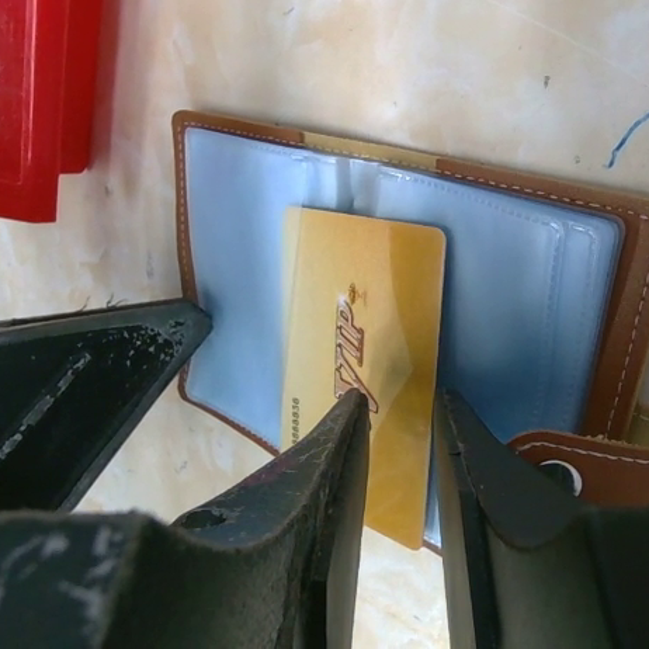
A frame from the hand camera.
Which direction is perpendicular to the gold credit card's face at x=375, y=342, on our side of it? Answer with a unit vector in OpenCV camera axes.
x=-0.72, y=0.18, z=-0.67
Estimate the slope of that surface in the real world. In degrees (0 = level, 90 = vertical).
1 degree.
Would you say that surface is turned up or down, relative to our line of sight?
Down.
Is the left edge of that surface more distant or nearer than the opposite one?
More distant.
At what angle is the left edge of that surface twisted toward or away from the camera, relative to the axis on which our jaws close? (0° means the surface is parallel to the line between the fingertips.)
38 degrees away.
